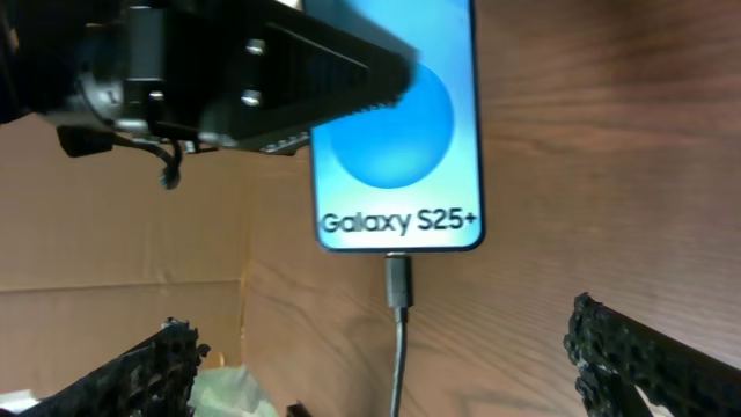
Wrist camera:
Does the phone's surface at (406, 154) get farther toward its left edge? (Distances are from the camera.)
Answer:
yes
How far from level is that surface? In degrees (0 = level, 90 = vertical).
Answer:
38°
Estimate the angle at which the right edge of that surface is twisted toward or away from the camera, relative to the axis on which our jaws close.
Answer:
19° toward
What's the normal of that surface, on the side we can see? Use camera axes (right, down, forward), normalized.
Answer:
[-0.33, 0.09, -0.94]
